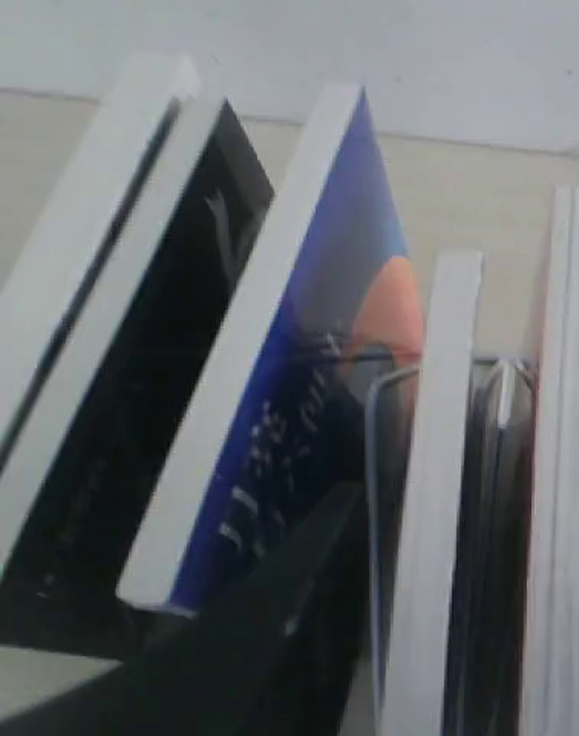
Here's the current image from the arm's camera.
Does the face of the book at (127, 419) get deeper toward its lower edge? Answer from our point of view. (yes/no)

yes

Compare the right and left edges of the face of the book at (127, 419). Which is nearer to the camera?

the left edge

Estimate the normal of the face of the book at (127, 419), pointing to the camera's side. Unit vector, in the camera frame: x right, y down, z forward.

(0.91, 0.15, -0.39)

